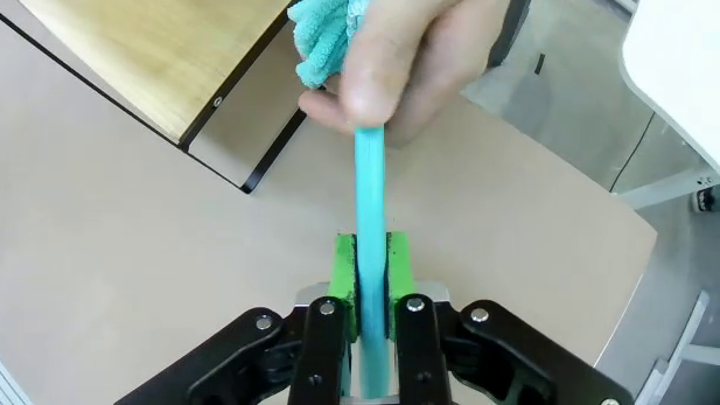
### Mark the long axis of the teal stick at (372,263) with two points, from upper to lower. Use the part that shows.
(368,128) and (374,398)

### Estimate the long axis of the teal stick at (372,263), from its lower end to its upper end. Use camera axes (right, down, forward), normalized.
[-0.03, -1.00, 0.03]

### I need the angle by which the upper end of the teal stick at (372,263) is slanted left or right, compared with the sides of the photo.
1 degree left

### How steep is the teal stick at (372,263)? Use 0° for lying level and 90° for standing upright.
6 degrees

